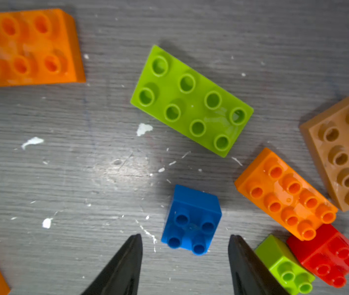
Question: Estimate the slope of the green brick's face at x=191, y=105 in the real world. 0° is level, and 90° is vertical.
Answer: 2°.

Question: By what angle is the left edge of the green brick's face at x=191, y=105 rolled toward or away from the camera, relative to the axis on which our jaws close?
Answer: 1° away from the camera.

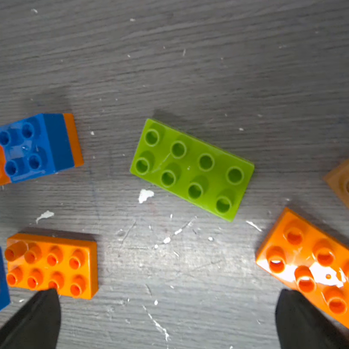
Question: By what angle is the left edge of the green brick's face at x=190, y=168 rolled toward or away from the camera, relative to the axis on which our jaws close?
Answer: 13° away from the camera.

